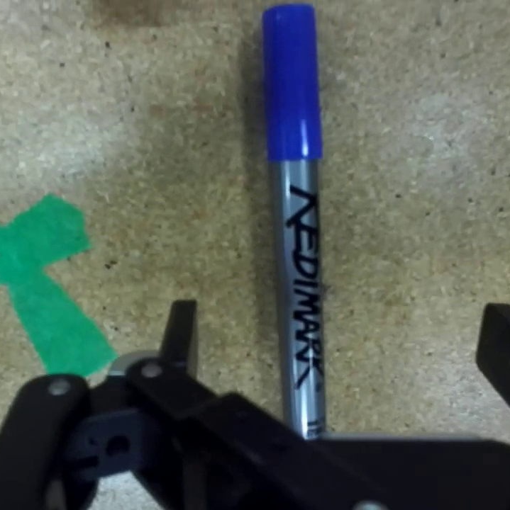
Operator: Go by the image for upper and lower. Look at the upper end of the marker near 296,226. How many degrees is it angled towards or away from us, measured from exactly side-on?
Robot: 10° towards
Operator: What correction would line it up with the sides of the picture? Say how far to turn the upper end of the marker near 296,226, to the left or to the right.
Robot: Turn it 2° right
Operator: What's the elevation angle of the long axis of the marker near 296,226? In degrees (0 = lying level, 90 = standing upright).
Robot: 2°
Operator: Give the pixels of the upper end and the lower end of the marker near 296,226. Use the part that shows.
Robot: 290,4 and 302,438
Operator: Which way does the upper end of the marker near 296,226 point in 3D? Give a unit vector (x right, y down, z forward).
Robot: [-0.04, -0.98, -0.19]
